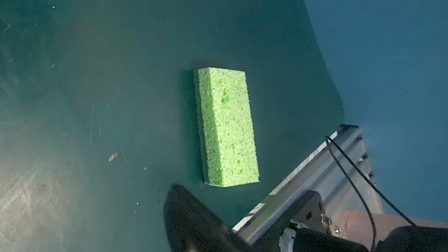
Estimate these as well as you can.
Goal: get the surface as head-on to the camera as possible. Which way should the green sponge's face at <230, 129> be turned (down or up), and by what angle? Turn it up by 2°.
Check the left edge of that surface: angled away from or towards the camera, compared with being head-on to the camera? Towards the camera.
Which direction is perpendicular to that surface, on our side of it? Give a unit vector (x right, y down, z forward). x=0.87, y=0.01, z=-0.50
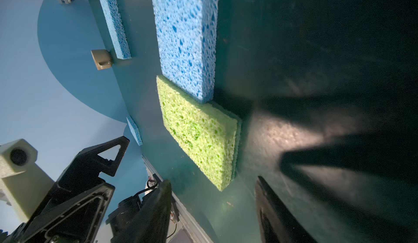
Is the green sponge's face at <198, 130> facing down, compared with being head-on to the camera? Yep.
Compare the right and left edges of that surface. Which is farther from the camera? The left edge.
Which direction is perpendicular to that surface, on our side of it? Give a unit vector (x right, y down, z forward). x=-0.76, y=0.38, z=-0.53
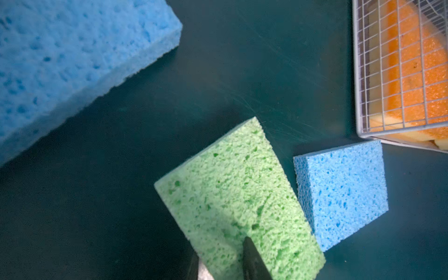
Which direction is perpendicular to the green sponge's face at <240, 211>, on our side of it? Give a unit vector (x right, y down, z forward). x=0.38, y=-0.11, z=-0.92
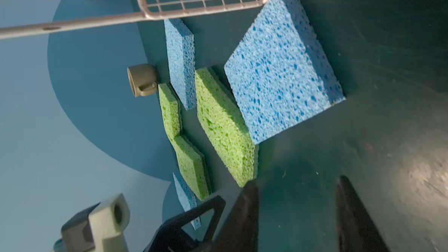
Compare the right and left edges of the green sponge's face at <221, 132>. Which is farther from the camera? The left edge.
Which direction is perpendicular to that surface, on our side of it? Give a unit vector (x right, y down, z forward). x=-0.88, y=0.33, z=-0.34
